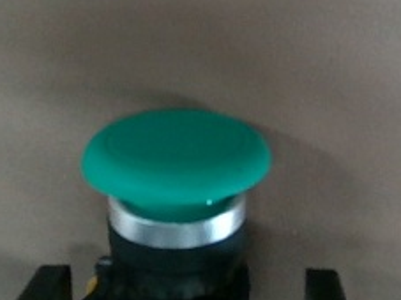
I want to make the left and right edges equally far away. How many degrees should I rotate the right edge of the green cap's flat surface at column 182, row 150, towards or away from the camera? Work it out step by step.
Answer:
Normal (right, down, forward): [0.04, -0.85, -0.53]
Result: turn it towards the camera by 3 degrees
